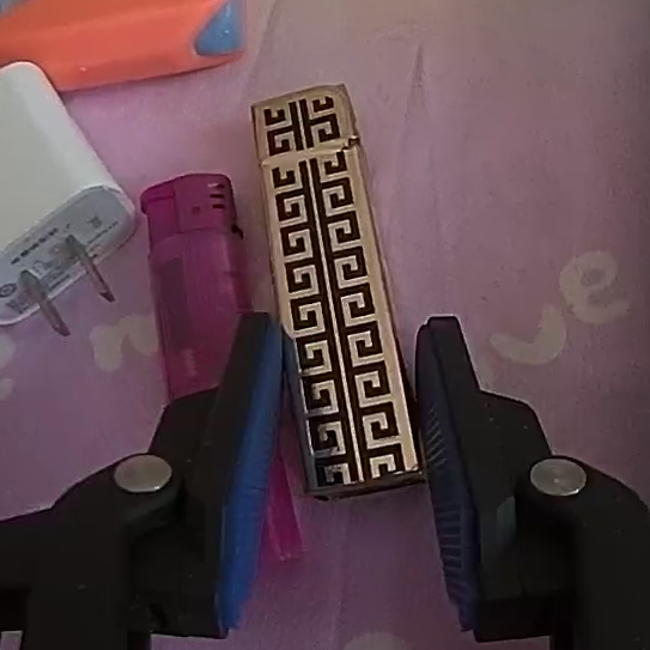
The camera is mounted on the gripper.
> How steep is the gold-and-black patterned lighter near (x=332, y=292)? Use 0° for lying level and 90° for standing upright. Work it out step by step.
Ends: lower (x=370, y=493); upper (x=297, y=89)
Axis, upper to lower (right, down, forward): x=0.16, y=0.93, z=-0.32
Up: x=-0.15, y=-0.31, z=-0.94
Result: 1°.
